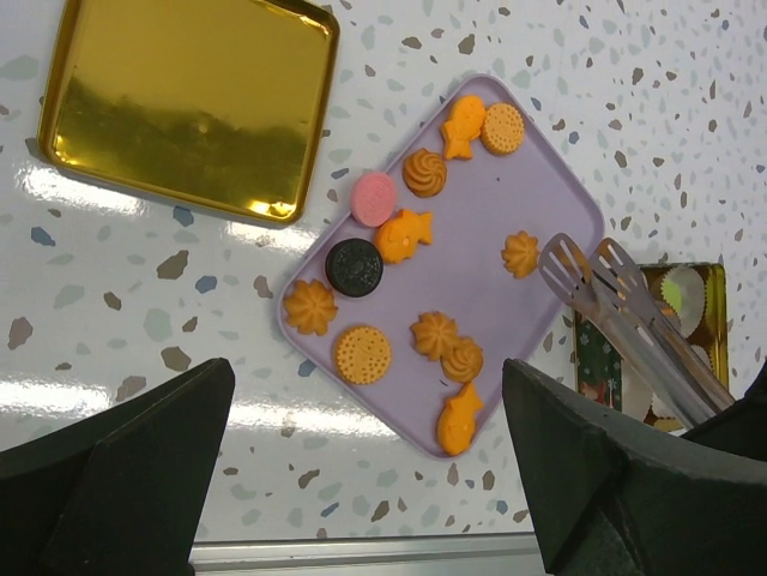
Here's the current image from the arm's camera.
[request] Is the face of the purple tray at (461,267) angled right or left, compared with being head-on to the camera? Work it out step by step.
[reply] Normal (right, down, forward): (0.39, -0.01, -0.92)
Result: right
